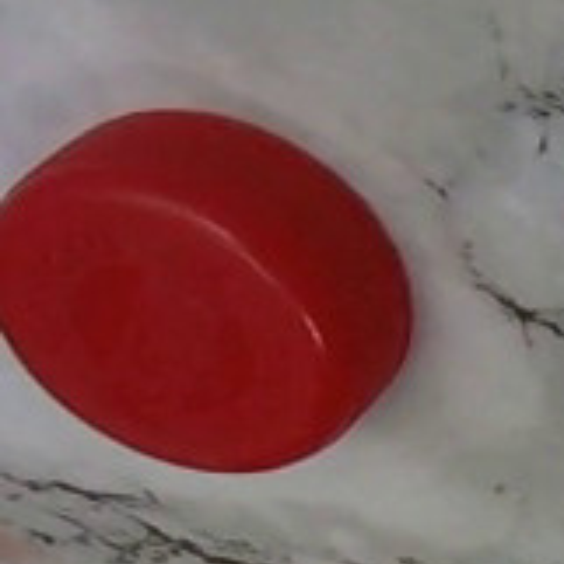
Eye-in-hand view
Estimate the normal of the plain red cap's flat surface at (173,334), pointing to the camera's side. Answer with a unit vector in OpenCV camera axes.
x=-0.42, y=0.43, z=-0.80
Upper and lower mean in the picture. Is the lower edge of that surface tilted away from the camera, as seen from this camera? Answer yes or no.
Yes
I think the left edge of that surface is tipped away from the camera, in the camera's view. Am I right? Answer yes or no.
Yes
